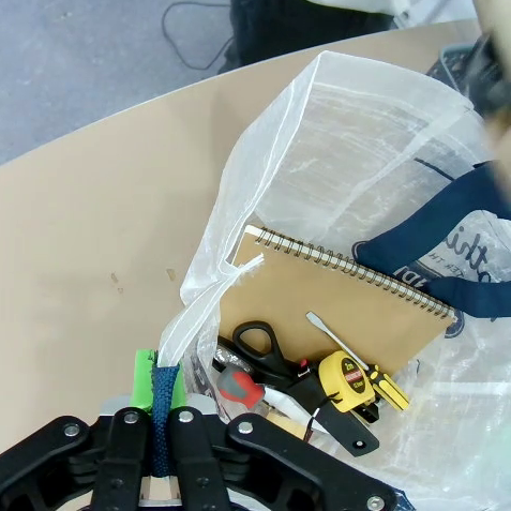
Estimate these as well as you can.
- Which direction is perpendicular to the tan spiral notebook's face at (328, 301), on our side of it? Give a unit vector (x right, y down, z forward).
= [-0.09, 0.48, -0.87]
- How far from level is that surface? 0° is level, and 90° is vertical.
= 39 deg.
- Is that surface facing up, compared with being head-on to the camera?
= Nope.
